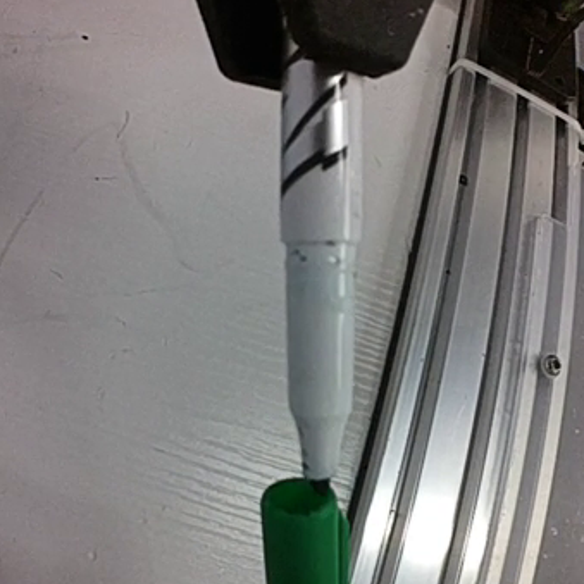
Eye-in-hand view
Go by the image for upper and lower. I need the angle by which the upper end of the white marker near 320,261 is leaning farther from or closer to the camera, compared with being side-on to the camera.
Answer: closer to the camera by 4 deg
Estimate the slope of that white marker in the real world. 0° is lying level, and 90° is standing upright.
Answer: 26 deg
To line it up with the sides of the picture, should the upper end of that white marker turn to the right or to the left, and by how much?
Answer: 0 deg
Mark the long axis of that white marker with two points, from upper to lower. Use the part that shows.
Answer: 320,43 and 320,479
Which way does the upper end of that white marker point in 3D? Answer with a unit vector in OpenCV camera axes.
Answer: (-0.01, -0.99, -0.11)
